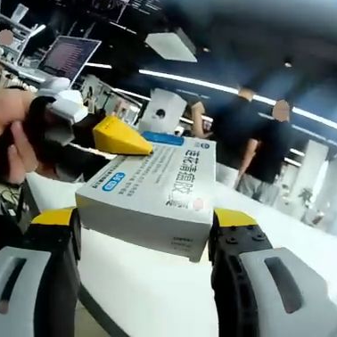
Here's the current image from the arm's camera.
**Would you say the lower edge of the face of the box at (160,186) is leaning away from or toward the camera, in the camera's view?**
toward the camera

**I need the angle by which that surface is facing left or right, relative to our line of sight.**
4 deg right

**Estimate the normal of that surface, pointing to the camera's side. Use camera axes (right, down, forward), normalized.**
[0.06, -0.85, -0.53]

